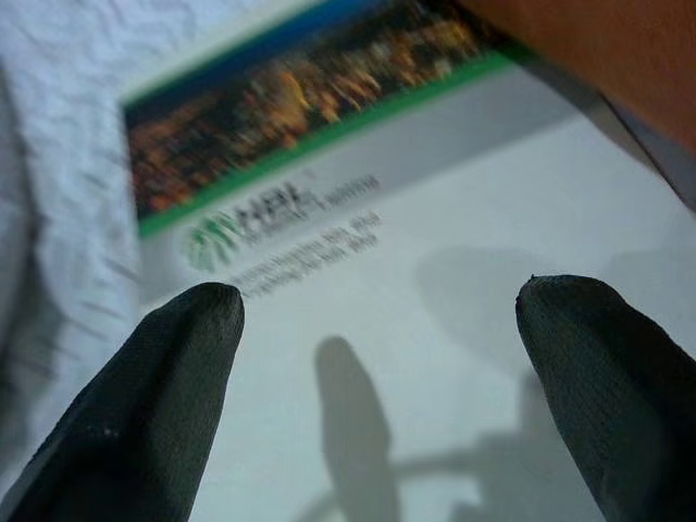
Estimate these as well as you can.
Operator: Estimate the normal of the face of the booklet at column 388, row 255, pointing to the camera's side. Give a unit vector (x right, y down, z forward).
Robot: [-0.32, -0.29, -0.90]
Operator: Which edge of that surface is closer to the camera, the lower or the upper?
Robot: lower
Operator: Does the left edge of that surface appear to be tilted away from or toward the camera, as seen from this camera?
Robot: away
